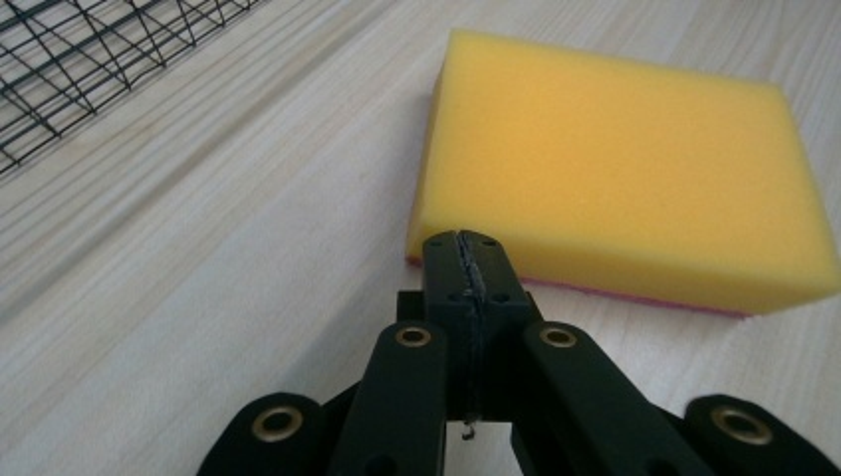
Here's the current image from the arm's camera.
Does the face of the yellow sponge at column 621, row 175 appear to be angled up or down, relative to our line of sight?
up

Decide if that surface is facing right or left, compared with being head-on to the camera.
right

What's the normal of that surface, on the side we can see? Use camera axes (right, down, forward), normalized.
(0.07, -0.42, -0.91)

